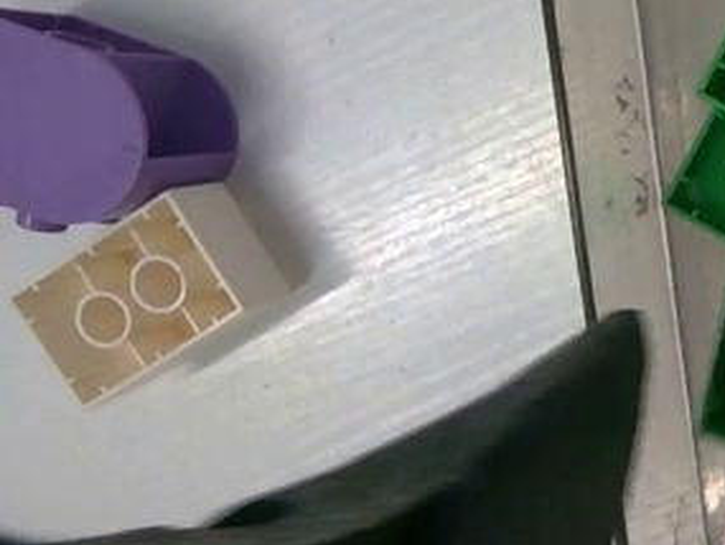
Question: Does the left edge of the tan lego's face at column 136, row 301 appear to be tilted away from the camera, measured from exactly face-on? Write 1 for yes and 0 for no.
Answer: 1

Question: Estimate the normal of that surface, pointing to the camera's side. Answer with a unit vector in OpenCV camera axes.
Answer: [-0.49, 0.19, -0.85]

